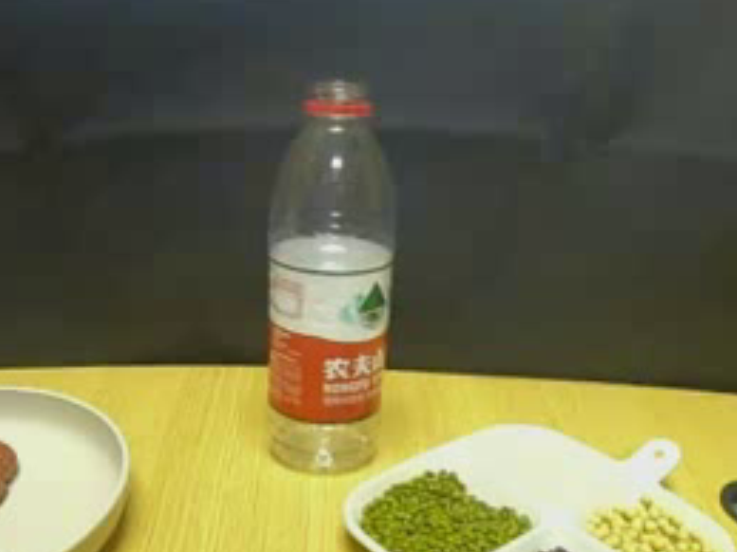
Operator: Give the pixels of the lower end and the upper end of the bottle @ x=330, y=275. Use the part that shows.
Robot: x=318, y=471 and x=339, y=80
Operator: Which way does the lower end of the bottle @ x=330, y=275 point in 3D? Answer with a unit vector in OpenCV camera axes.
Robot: (-0.07, 0.99, 0.16)
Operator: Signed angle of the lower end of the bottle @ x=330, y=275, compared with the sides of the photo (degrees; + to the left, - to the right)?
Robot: 3
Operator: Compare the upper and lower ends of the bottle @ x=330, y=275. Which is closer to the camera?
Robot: the upper end
